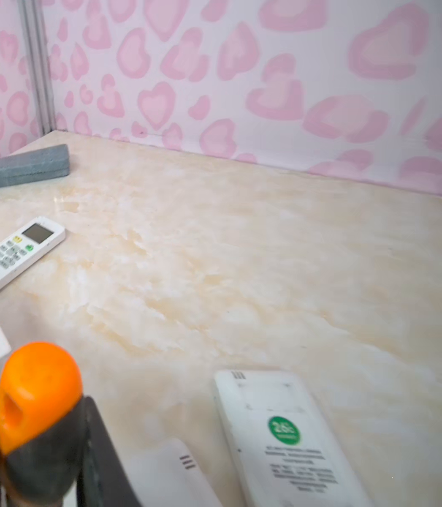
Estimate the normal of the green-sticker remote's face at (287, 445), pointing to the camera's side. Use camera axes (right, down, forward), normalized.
[0.17, -0.76, -0.63]
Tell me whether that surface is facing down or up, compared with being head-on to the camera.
up
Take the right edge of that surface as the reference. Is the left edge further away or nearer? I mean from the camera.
nearer
